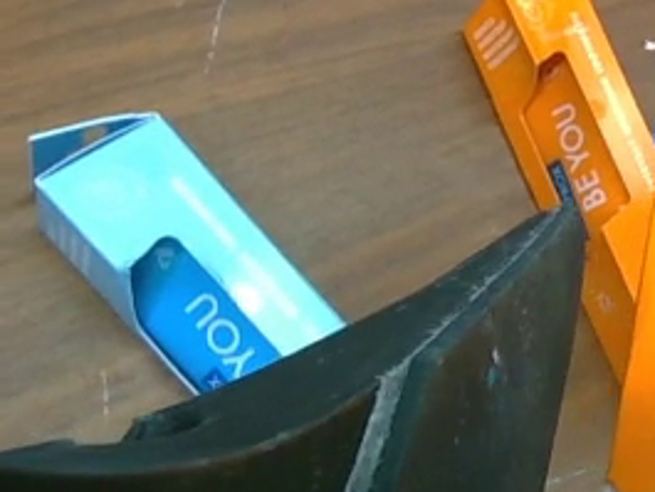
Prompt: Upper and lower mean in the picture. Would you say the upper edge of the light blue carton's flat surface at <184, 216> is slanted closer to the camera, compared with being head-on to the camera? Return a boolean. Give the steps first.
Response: Normal (right, down, forward): x=0.13, y=-0.26, z=-0.96
Result: false

